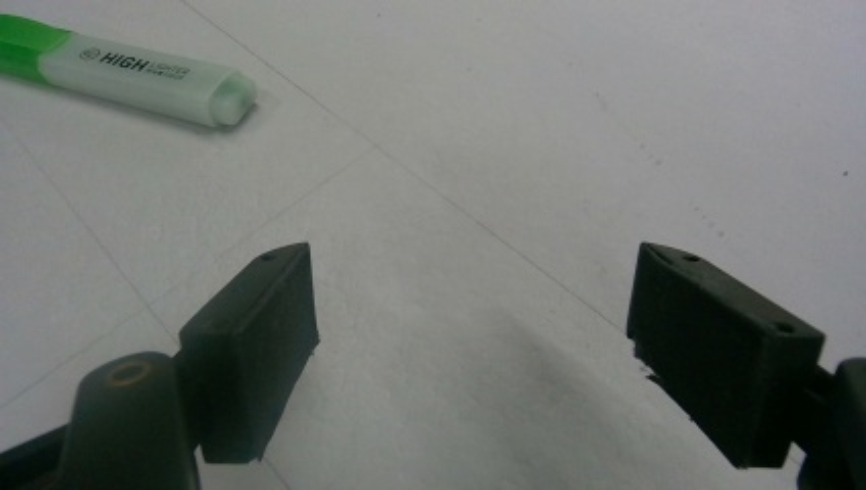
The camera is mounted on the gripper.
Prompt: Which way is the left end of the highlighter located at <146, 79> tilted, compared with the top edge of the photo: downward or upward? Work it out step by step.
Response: Ends: left <0, 44>; right <254, 103>
Result: Up.

